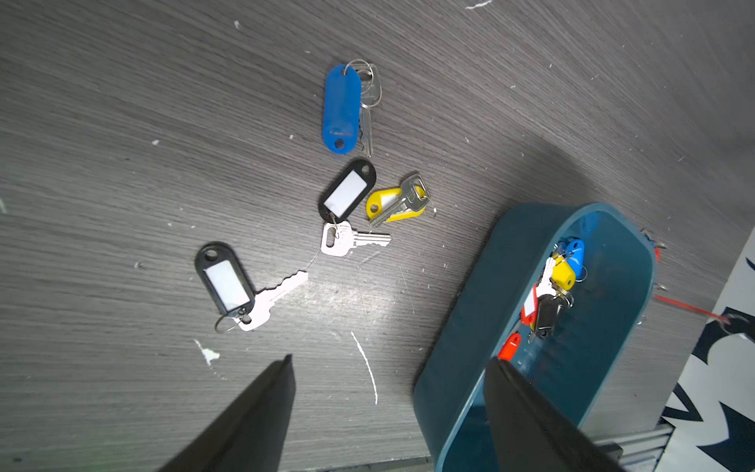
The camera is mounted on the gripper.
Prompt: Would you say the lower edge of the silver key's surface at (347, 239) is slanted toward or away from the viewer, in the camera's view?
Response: Away

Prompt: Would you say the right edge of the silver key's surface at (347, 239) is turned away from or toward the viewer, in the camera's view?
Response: Away

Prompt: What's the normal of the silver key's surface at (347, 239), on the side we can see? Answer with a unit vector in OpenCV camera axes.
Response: x=0.37, y=0.34, z=-0.86

